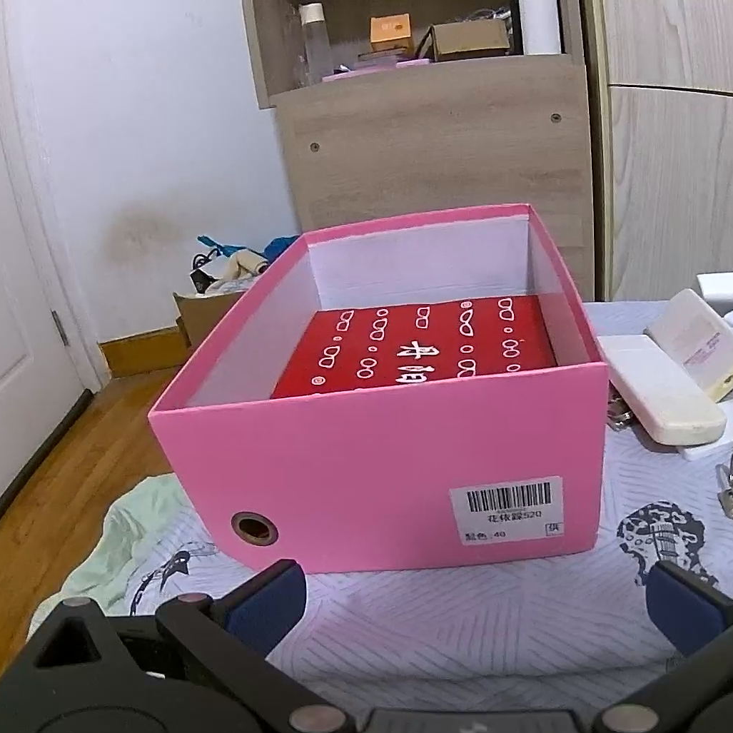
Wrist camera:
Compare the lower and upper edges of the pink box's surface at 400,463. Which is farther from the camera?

the lower edge

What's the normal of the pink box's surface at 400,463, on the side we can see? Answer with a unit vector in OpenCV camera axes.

(-0.15, 0.51, -0.85)

